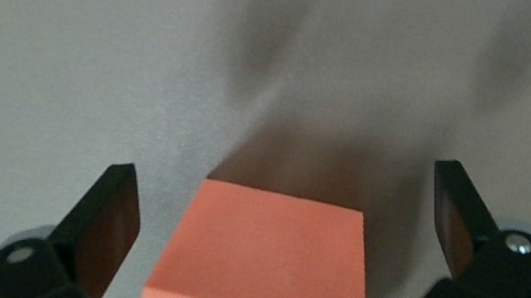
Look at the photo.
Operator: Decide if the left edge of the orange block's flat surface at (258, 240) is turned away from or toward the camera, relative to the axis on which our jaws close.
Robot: Toward.
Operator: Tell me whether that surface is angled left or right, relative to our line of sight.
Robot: Right.
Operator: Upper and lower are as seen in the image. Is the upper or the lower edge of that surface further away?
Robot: Upper.
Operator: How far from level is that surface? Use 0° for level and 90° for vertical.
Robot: 85°.
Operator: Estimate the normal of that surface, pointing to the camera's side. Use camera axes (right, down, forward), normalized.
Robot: (0.16, -0.91, -0.39)
